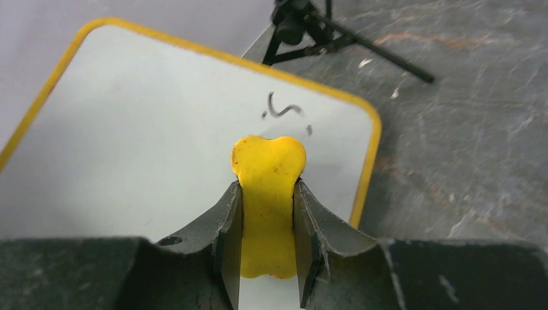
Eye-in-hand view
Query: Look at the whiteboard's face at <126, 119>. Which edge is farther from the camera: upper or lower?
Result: Upper
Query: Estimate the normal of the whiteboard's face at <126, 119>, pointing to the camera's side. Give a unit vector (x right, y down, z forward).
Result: (-0.04, -0.16, -0.99)
